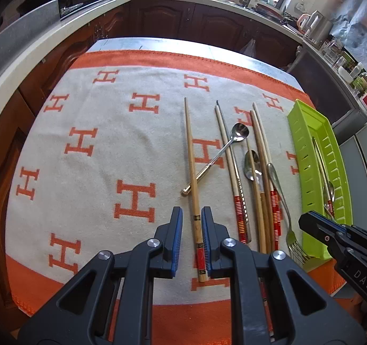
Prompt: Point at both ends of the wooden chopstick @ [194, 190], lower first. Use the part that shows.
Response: [202, 282] and [185, 97]

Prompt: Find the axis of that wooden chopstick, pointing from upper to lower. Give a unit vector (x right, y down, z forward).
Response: (0.06, 0.93, -0.37)

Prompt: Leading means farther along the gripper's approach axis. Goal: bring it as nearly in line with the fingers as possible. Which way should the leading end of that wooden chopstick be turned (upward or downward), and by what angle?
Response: Turn it downward by 51°

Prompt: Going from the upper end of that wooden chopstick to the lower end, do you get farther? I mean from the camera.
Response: No

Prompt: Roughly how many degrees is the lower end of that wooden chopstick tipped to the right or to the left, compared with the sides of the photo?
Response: To the right by 5°

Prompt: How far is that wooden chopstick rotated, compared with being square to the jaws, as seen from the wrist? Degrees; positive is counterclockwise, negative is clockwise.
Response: 6

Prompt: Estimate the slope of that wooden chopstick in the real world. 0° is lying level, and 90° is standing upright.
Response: 0°

